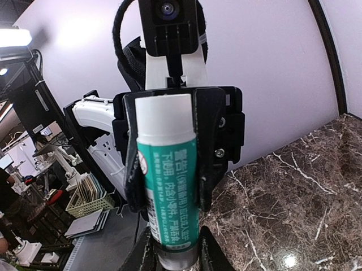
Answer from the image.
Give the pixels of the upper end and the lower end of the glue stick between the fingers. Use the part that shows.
(161, 95) and (179, 270)
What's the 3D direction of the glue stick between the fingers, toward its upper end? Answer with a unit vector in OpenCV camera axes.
(-0.08, -0.97, -0.21)
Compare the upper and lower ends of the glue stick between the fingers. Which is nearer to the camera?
The upper end.
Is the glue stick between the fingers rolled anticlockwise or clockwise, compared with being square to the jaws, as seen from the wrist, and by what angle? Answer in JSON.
{"direction": "anticlockwise", "degrees": 5}
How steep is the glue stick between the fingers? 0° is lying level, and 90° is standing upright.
66 degrees.
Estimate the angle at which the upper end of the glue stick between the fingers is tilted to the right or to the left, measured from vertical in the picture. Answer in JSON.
{"direction": "left", "degrees": 6}
